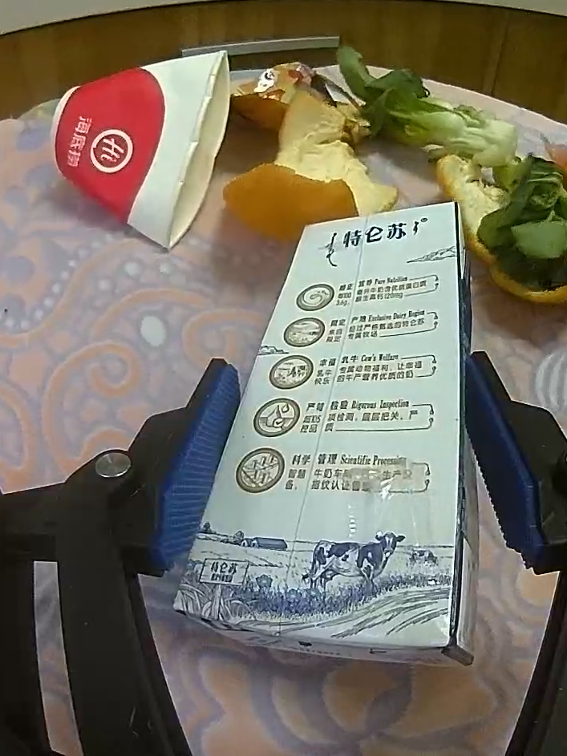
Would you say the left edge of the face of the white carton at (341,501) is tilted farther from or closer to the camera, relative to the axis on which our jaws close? Farther from the camera
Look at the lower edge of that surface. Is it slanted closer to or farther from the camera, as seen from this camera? Closer to the camera
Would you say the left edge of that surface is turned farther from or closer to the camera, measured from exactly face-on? Farther from the camera
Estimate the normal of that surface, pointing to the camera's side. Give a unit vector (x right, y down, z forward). [-0.34, -0.66, -0.67]
